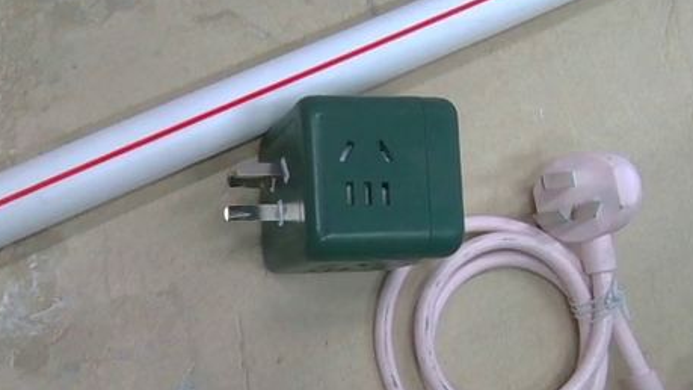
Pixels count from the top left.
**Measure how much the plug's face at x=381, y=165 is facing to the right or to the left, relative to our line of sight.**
26° to the right.

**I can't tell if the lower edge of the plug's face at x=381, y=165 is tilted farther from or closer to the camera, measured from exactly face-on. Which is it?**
Closer to the camera.

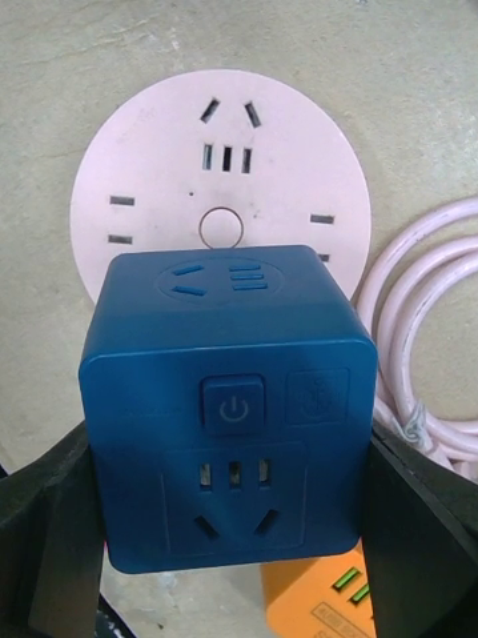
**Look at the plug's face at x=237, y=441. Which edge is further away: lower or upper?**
The lower edge.

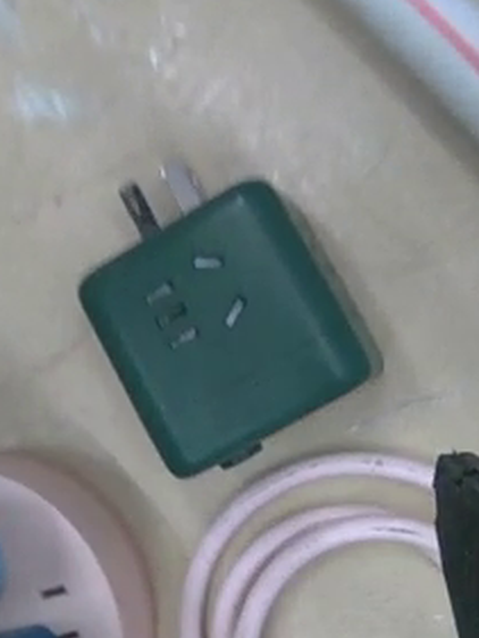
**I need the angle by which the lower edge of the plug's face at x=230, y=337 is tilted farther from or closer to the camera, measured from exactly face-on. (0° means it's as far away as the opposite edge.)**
1° farther from the camera.

